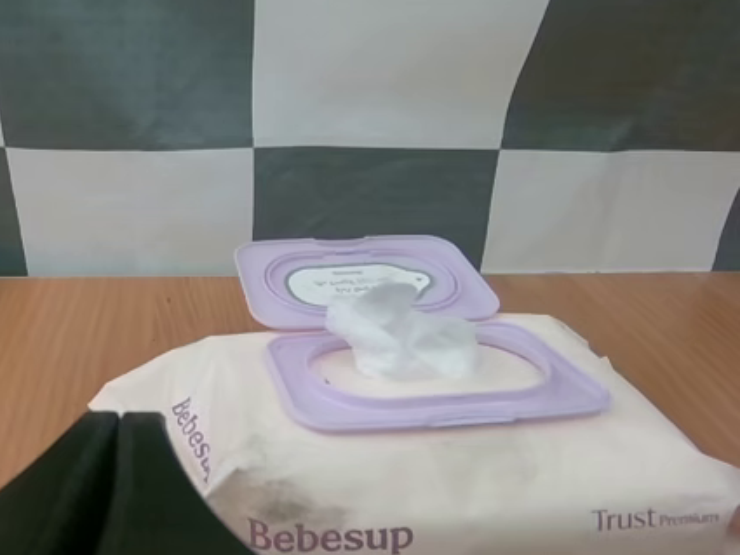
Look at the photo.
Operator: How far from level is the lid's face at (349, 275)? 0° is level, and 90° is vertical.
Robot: 2 deg
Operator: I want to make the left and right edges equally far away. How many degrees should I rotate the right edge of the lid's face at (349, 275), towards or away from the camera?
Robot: Turn it 7 deg towards the camera
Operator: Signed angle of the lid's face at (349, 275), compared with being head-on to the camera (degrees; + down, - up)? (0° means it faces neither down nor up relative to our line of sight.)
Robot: -57
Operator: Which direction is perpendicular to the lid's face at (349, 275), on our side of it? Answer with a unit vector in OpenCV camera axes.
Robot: x=0.08, y=-0.84, z=-0.54
